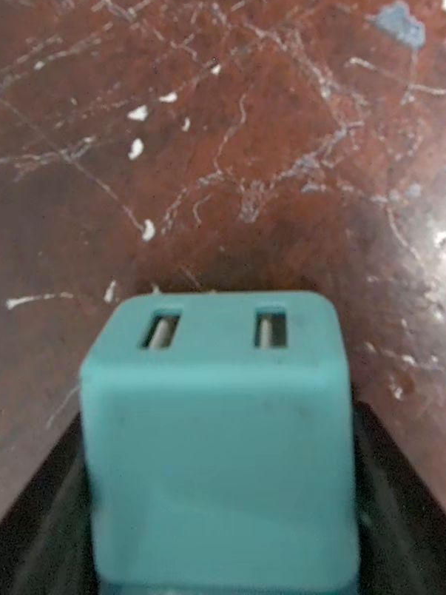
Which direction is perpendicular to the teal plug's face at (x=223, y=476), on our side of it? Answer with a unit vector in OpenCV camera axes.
[-0.10, 0.34, -0.93]
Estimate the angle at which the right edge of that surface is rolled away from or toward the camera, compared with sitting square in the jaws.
6° toward
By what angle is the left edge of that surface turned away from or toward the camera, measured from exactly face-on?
7° away
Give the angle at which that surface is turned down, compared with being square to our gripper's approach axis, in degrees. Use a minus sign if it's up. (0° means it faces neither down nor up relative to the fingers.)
-22
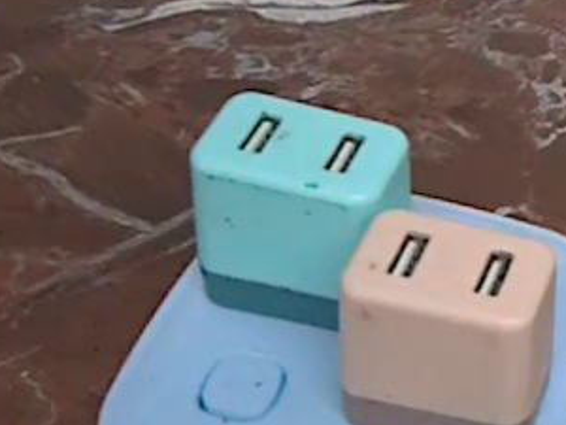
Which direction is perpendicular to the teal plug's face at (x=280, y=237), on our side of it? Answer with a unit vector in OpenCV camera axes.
[-0.44, 0.63, -0.64]
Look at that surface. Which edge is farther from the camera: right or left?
left
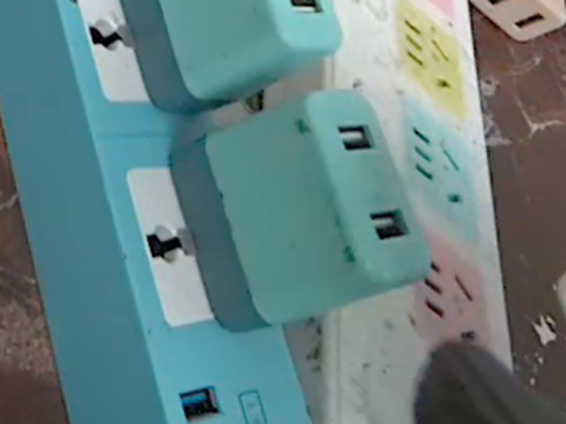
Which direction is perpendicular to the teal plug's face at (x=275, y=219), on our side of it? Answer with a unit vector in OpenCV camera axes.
[-0.54, 0.17, -0.83]
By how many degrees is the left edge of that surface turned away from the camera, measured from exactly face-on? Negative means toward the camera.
33
